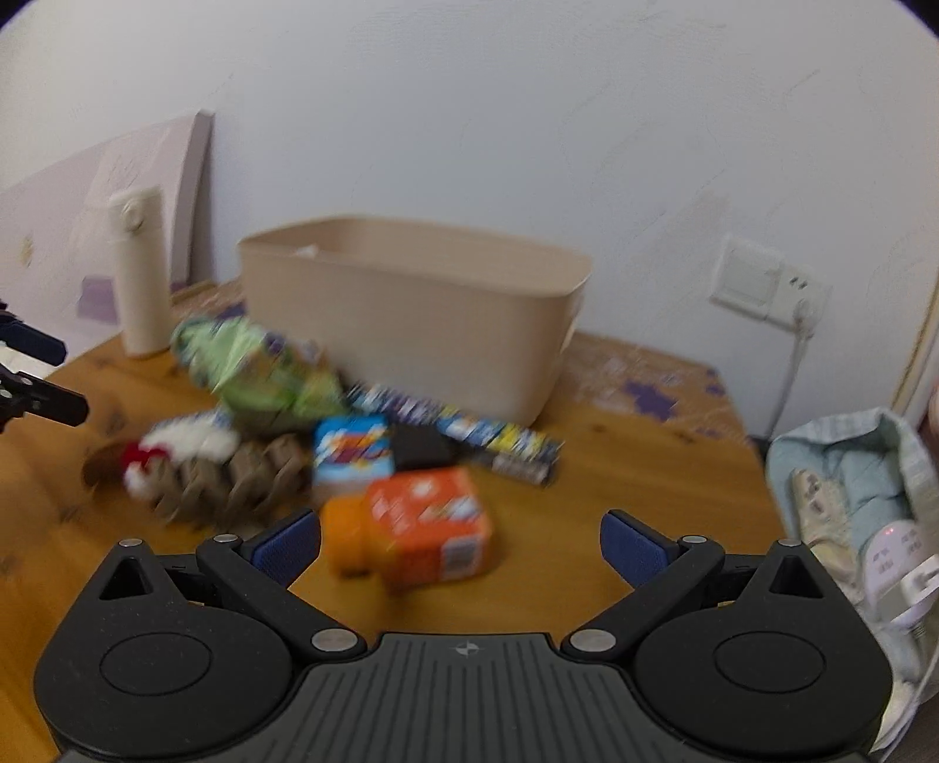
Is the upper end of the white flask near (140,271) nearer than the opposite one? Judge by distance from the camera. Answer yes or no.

Yes

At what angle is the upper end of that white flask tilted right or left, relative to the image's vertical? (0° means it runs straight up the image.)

Left by 6 deg

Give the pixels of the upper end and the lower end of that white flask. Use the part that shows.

(136,187) and (152,355)

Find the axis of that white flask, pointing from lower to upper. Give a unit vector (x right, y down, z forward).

x=0.16, y=-0.85, z=-0.50

